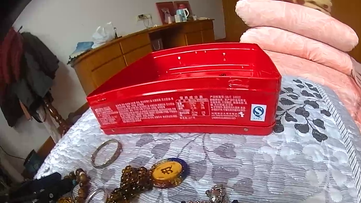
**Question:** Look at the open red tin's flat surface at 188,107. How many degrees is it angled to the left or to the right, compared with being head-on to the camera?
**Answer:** 16° left

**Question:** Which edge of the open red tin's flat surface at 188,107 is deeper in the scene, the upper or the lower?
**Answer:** lower

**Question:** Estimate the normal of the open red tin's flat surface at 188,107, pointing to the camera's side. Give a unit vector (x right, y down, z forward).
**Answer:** [-0.28, 0.49, -0.83]

